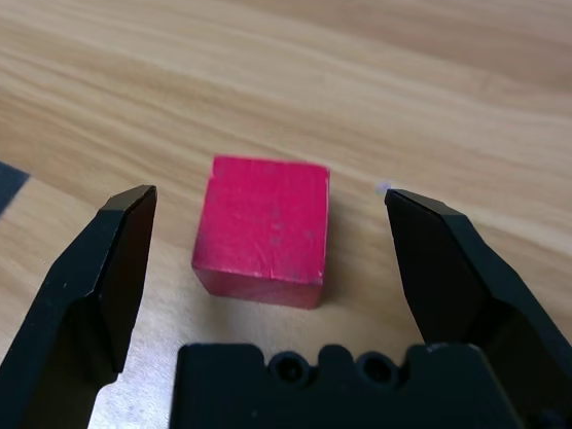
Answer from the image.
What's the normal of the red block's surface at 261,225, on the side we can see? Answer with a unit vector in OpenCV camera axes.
[-0.02, -0.41, -0.91]
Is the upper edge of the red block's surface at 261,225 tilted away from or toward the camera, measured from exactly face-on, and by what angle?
23° away from the camera
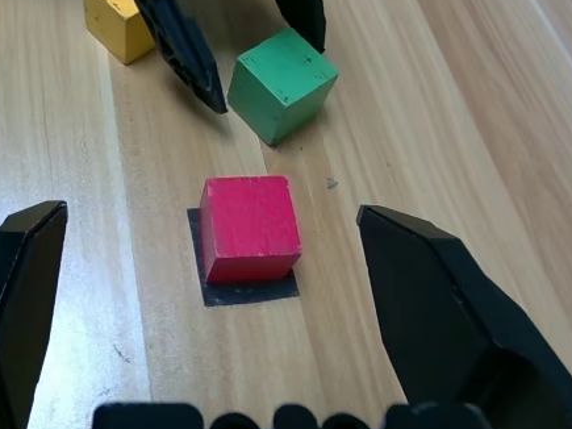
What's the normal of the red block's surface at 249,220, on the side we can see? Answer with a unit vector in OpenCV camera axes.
[0.24, -0.38, -0.89]
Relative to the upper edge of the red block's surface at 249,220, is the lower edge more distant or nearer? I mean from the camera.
nearer
